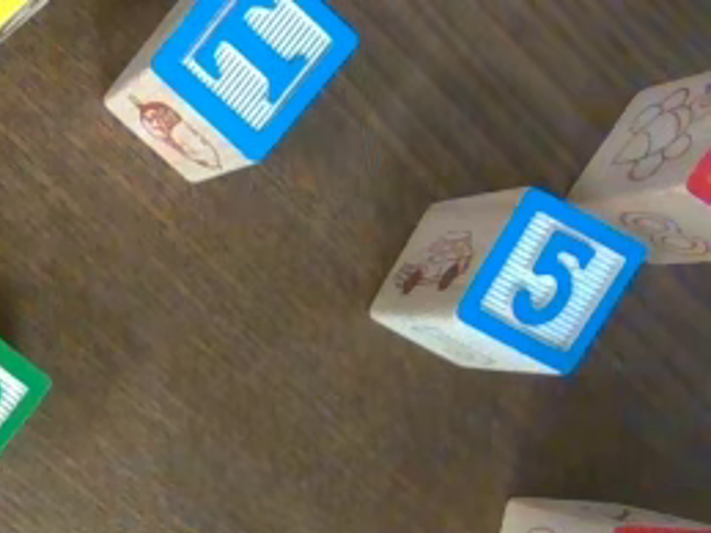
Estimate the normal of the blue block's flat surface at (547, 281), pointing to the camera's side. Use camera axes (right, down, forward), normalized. [0.49, -0.02, -0.87]
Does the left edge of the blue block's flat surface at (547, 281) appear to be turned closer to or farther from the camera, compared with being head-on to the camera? Closer
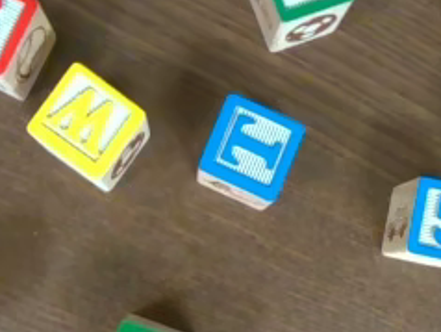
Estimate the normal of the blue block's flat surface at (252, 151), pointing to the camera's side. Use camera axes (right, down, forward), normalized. [0.05, -0.18, -0.98]
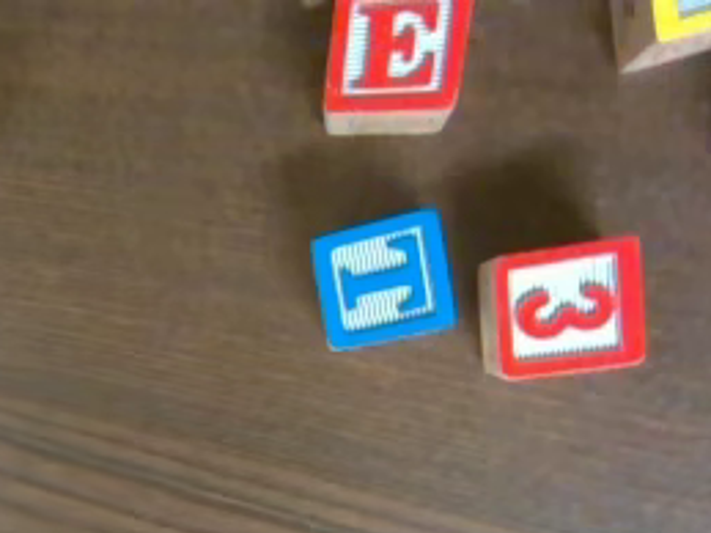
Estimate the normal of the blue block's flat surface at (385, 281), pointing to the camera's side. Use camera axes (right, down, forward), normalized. [-0.01, -0.04, -1.00]
